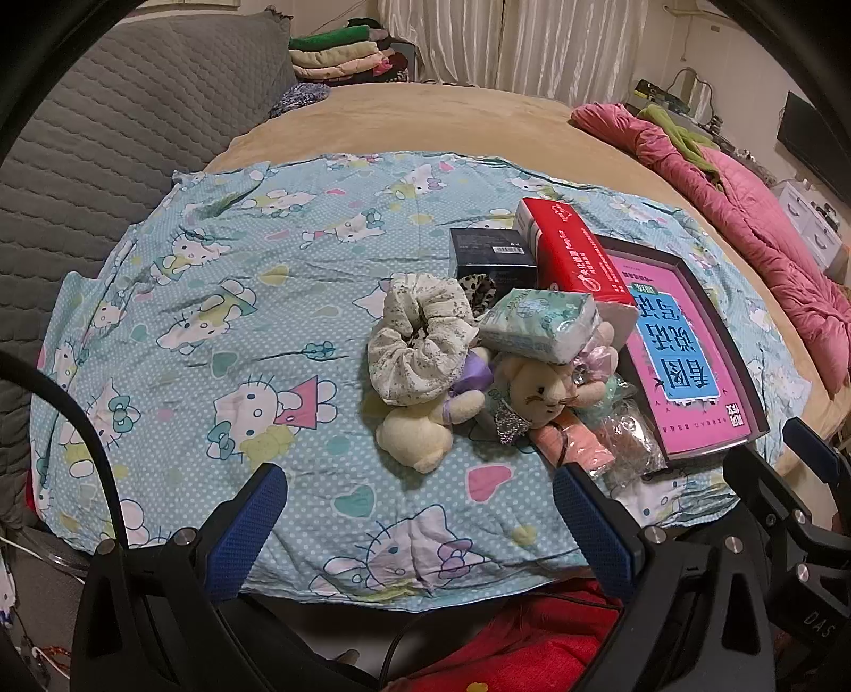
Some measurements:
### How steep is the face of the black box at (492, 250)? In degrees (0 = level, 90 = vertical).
6 degrees.

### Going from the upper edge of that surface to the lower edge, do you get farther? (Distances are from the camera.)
No.

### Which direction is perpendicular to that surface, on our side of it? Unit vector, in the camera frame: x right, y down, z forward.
(-0.01, -0.66, -0.75)

